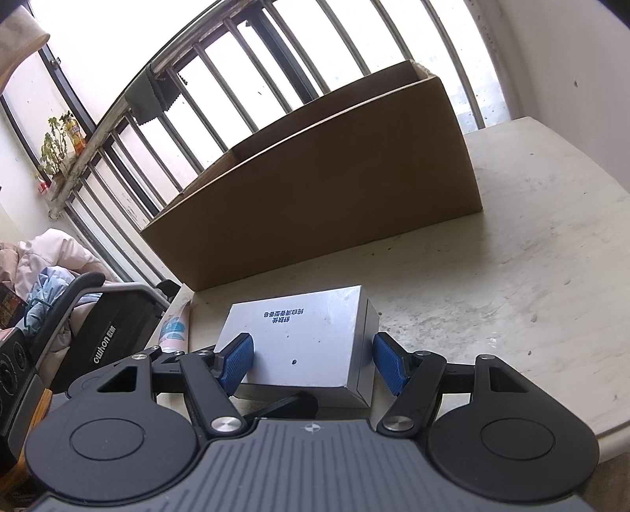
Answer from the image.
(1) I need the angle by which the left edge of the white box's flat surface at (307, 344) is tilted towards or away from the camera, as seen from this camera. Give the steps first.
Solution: Normal (right, down, forward): [-0.43, -0.62, -0.66]
Result: 29° away from the camera.
